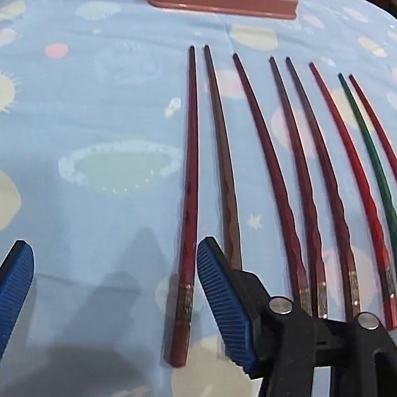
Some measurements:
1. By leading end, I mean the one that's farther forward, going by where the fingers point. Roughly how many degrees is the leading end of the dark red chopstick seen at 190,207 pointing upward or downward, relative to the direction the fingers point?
38° up
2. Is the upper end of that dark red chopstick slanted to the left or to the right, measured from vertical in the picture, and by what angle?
3° right
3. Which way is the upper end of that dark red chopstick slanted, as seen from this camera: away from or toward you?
away
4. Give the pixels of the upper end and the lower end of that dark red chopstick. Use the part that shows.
191,46 and 176,367
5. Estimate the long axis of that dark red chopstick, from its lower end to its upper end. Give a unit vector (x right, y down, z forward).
[0.02, -0.86, 0.51]
